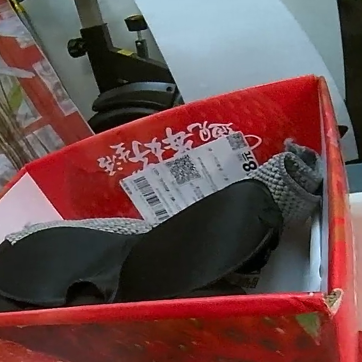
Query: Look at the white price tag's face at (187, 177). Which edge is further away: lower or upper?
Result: lower
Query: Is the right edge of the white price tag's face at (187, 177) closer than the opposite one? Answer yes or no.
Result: yes
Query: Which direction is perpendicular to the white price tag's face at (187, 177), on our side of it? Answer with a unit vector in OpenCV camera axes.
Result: (-0.31, 0.44, -0.84)
